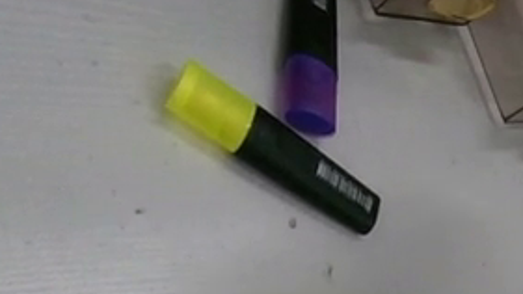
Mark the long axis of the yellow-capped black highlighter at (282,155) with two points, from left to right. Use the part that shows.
(175,84) and (378,218)

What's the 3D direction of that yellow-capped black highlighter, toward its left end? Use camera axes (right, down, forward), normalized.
(-0.82, -0.50, -0.27)

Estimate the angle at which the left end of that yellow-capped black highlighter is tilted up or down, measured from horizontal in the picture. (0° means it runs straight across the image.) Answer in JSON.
{"direction": "up", "degrees": 33}

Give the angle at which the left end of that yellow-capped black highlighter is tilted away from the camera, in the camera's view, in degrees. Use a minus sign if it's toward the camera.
-18

